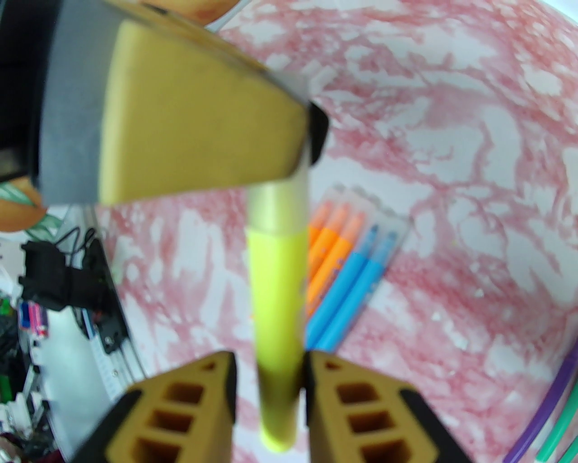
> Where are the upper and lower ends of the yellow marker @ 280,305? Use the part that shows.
278,151 and 279,451
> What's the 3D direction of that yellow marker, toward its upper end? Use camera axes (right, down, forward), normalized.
[0.00, -0.95, -0.32]
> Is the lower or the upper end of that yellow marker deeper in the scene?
lower
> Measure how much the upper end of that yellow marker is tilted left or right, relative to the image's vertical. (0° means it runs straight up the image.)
0 deg
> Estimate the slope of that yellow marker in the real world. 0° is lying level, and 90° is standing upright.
31 deg
